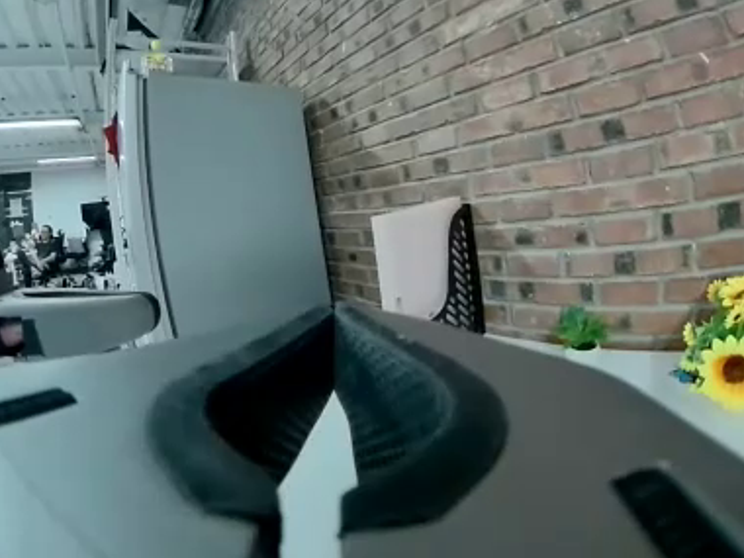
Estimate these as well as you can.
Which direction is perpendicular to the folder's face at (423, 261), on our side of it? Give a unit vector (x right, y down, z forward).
[0.51, 0.11, -0.86]
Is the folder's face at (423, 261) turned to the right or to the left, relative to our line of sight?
To the right.
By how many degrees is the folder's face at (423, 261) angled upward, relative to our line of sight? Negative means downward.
-3
